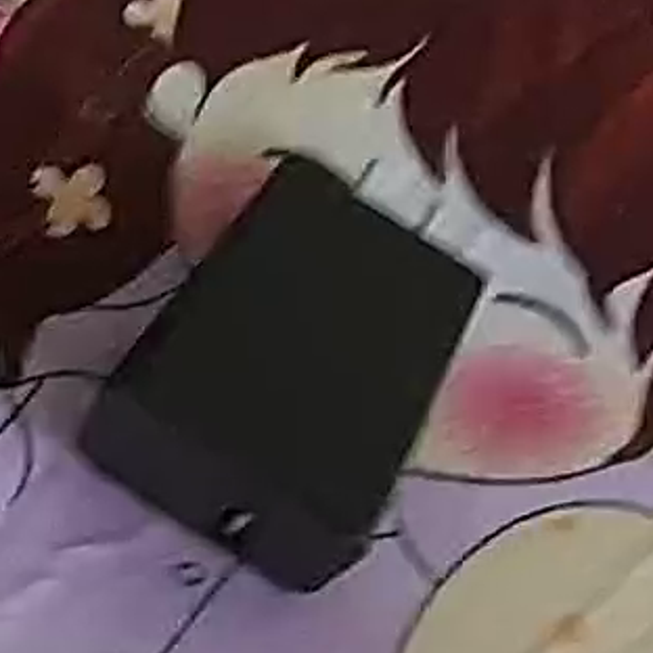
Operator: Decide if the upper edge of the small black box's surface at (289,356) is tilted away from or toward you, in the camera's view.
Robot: Away.
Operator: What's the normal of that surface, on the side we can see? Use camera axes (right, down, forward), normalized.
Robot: (0.32, -0.44, -0.84)
